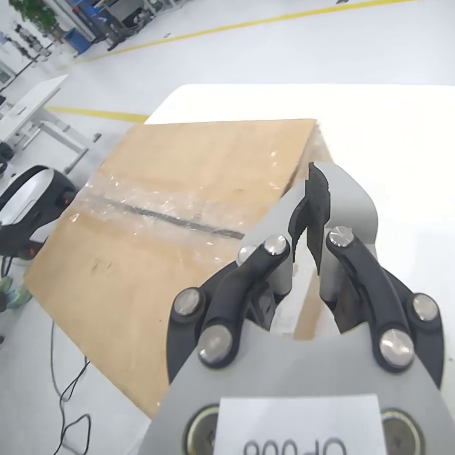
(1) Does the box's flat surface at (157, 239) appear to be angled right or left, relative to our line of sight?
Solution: Left.
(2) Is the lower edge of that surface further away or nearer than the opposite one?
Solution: Nearer.
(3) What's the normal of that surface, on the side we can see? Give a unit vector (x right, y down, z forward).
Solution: [-0.59, -0.35, -0.72]
